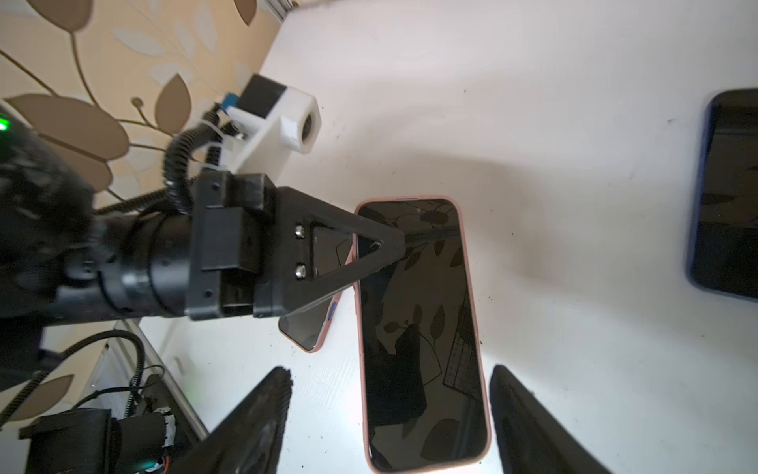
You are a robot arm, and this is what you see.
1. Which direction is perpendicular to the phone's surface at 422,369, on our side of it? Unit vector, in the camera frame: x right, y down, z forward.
(-0.01, -0.24, -0.97)
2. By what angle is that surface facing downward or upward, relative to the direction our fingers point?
42° upward
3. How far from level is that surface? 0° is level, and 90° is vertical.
29°
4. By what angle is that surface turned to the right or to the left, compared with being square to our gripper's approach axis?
1° to the right
